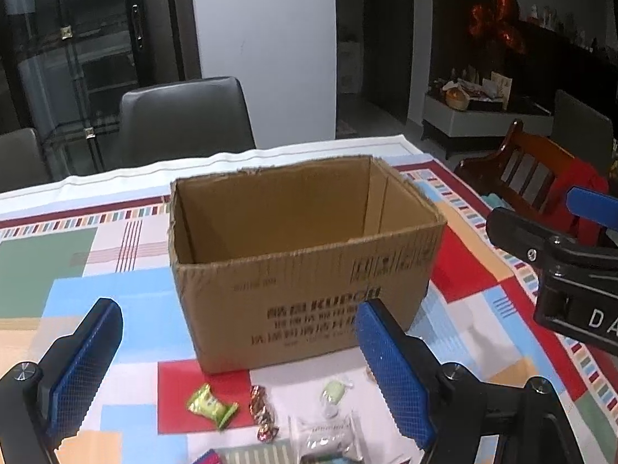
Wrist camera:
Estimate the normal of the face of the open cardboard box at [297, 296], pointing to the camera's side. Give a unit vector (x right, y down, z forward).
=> (0.29, 0.58, -0.76)
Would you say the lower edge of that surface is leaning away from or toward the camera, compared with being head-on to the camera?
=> Away.
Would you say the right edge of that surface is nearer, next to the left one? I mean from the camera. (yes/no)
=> No.
